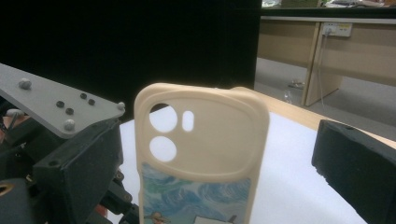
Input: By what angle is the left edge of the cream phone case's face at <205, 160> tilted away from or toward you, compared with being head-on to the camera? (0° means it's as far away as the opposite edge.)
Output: 7 degrees away from me
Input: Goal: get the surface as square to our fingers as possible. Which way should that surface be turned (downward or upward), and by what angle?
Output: Turn it 1 degree upward
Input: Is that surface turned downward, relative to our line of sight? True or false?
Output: True
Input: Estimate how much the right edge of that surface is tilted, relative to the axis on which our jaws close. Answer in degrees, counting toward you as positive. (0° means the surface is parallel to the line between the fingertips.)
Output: 8
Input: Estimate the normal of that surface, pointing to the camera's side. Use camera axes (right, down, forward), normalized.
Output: x=-0.14, y=0.31, z=-0.94
